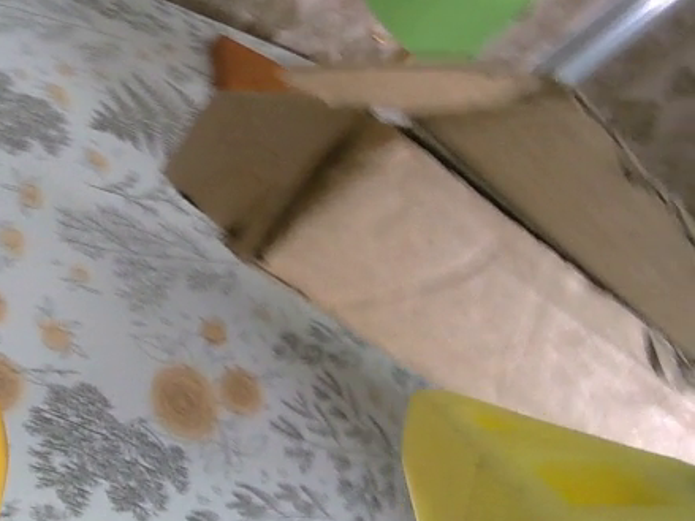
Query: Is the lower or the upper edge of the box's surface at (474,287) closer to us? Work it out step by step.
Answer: Normal (right, down, forward): [0.28, 0.48, -0.83]
Result: Upper.
